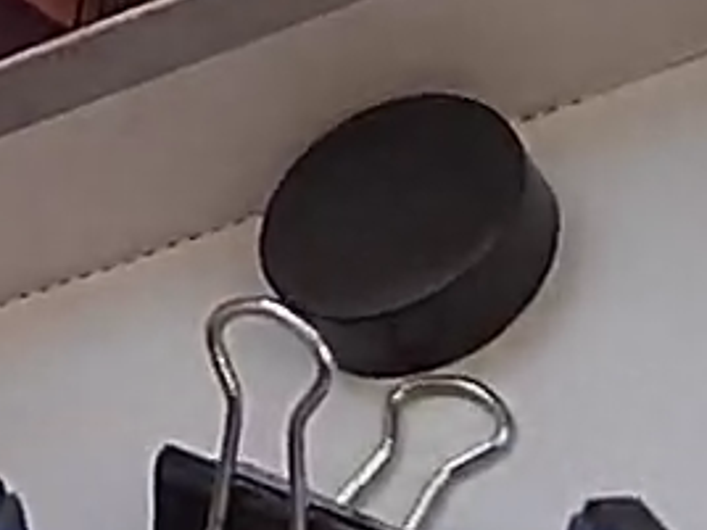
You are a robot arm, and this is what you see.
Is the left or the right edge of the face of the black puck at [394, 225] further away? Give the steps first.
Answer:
Normal (right, down, forward): x=-0.41, y=-0.59, z=-0.70
Result: The left edge.
